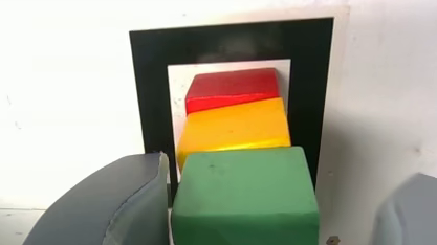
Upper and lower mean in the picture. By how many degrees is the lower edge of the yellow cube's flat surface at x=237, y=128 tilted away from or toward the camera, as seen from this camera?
toward the camera by 63 degrees
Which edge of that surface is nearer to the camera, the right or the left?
the right edge
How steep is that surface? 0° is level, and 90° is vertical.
86 degrees
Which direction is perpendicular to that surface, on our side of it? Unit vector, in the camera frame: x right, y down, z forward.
(-0.16, -0.89, -0.43)
